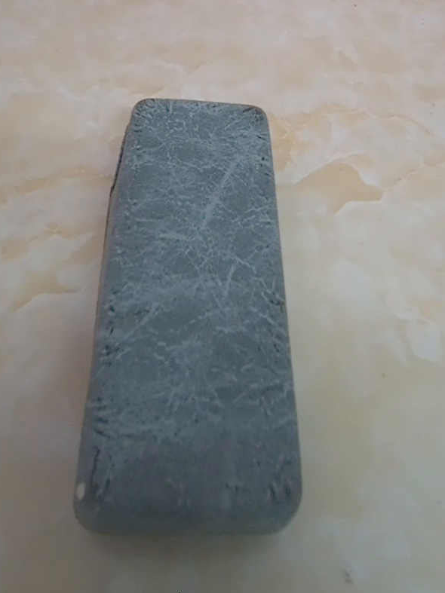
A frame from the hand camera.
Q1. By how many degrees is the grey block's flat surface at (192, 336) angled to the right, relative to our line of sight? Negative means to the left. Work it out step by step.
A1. Normal (right, down, forward): [0.12, -0.46, -0.88]
Result: 5

